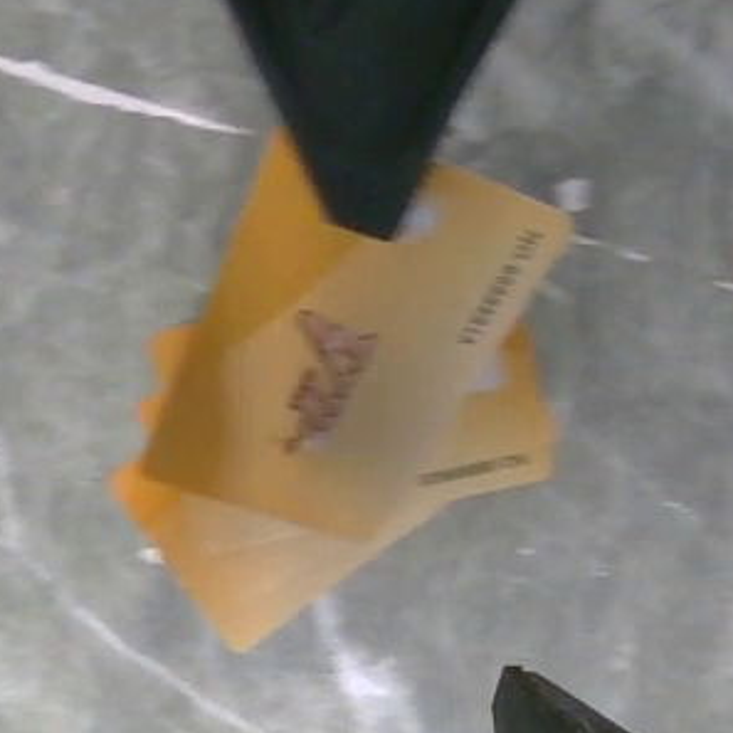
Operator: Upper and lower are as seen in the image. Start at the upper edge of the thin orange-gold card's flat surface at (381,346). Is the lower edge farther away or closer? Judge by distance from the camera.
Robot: farther away
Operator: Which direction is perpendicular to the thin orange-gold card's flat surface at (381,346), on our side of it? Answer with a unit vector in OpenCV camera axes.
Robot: x=0.01, y=0.55, z=-0.83
